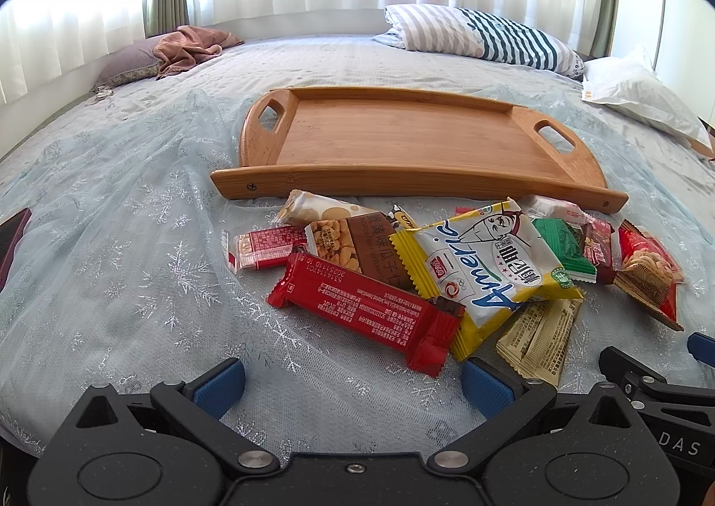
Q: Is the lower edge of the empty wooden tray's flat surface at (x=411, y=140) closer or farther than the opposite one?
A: closer
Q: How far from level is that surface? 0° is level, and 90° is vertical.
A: 1°
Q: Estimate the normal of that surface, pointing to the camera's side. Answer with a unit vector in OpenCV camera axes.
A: (0.03, -0.74, -0.67)
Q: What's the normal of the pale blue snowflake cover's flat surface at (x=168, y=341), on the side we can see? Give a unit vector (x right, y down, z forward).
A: (0.03, -0.75, -0.66)
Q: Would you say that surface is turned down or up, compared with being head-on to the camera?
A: up
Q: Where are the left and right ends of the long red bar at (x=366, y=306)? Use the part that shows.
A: (x=280, y=268) and (x=453, y=343)
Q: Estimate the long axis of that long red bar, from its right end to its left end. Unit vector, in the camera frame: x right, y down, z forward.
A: (-0.89, -0.35, 0.30)
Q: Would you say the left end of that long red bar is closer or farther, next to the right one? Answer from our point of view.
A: farther
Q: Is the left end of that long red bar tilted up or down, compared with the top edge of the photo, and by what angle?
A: 24° up
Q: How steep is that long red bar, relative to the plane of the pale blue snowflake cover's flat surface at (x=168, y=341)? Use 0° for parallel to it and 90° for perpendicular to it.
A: 2°
